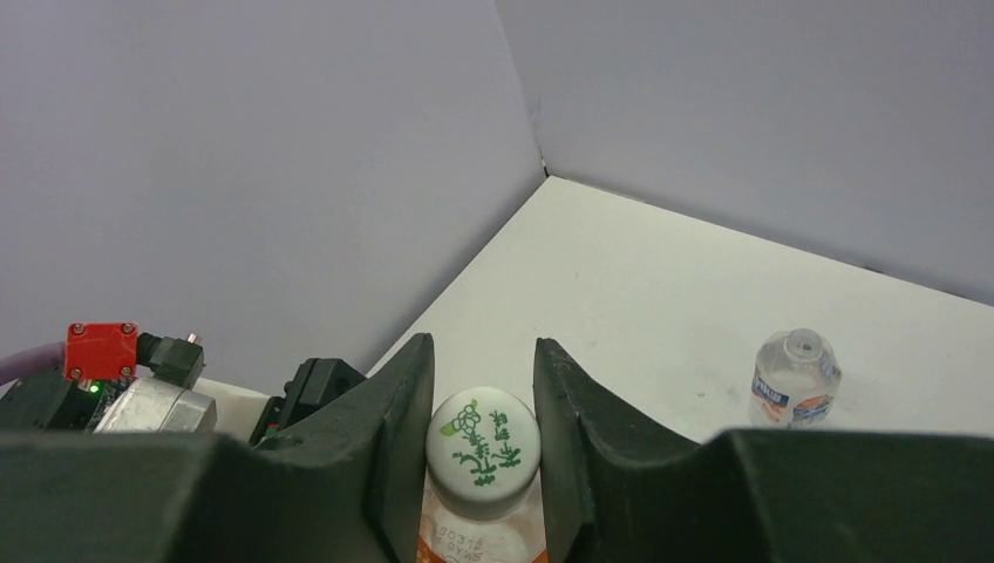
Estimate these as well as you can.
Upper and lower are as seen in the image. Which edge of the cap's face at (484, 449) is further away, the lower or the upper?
upper

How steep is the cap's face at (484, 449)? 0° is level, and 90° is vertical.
17 degrees

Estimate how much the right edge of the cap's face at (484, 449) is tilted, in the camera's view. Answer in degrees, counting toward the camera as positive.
2

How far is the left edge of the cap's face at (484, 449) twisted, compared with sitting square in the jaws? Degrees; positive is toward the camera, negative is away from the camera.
-1

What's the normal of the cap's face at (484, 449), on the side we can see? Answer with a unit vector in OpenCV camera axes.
x=-0.01, y=-0.57, z=-0.82

